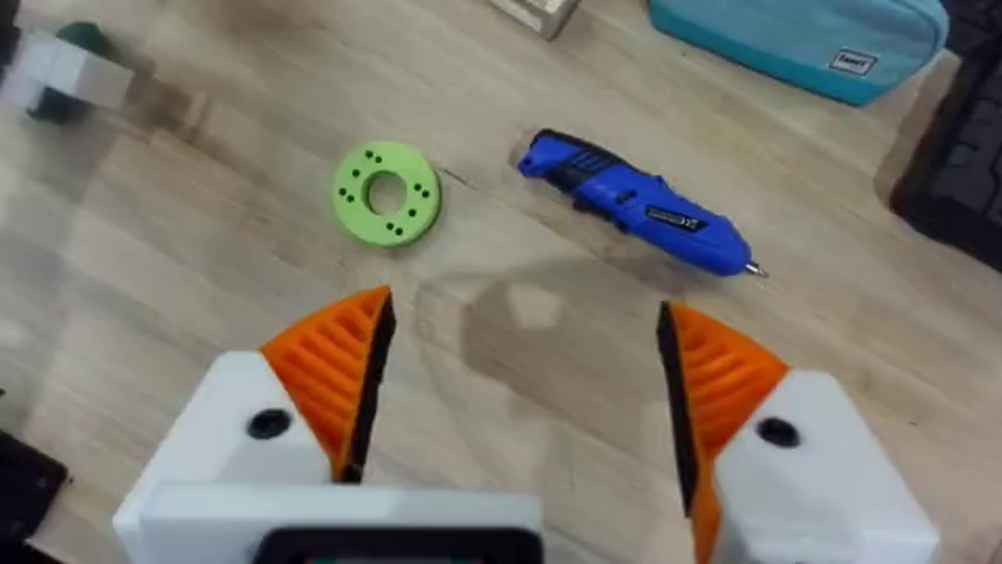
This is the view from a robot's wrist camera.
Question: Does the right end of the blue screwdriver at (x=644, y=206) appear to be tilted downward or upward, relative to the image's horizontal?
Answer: Down.

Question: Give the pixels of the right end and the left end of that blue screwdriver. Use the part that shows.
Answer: (x=767, y=275) and (x=530, y=142)

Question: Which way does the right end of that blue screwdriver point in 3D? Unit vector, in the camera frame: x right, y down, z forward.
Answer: [0.87, 0.50, -0.04]

